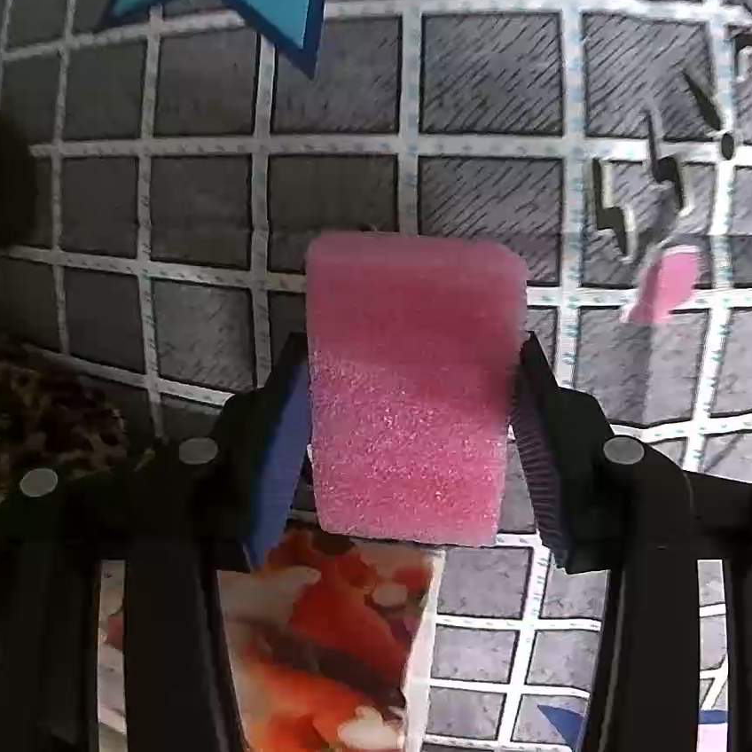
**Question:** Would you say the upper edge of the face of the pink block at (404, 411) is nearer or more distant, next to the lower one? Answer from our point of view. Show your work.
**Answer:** Normal (right, down, forward): (-0.15, 0.43, -0.89)
Result: nearer

